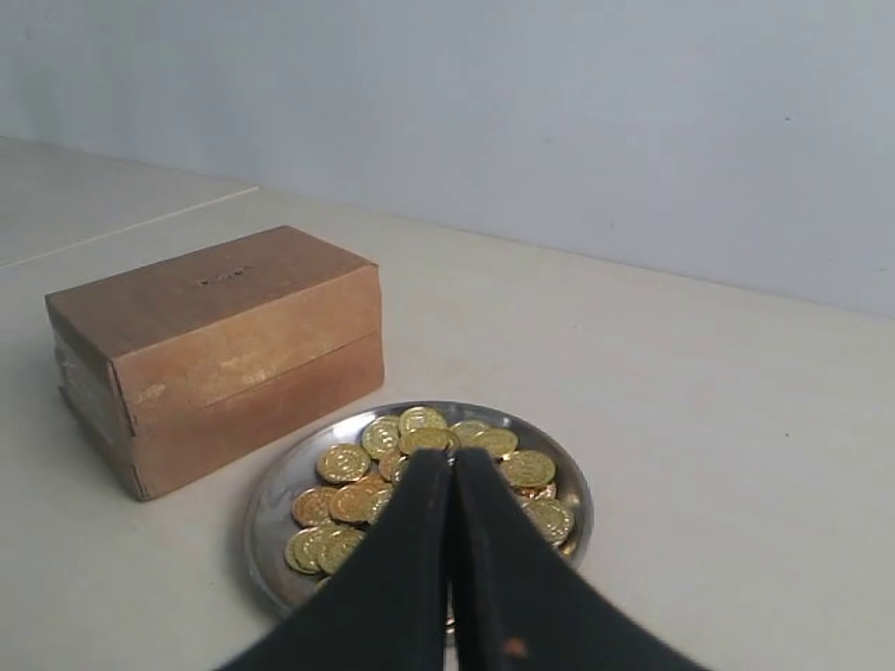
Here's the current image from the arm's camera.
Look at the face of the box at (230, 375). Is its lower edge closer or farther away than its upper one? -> Farther away
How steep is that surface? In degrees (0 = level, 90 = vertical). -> 90 degrees
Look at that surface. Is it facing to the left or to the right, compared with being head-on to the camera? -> Right
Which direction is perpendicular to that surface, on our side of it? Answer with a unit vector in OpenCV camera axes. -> [0.68, 0.32, -0.66]
